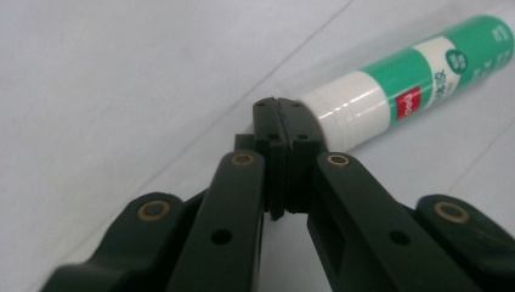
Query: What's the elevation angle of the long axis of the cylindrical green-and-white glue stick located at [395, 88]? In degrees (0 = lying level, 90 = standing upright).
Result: 2 degrees
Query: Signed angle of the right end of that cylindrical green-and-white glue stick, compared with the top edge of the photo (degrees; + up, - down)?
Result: 27
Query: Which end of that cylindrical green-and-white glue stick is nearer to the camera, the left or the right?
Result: left
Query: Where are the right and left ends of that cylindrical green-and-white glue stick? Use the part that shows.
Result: [510, 29] and [315, 129]
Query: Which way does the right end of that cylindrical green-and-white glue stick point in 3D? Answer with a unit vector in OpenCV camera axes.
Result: x=0.89, y=-0.45, z=0.10
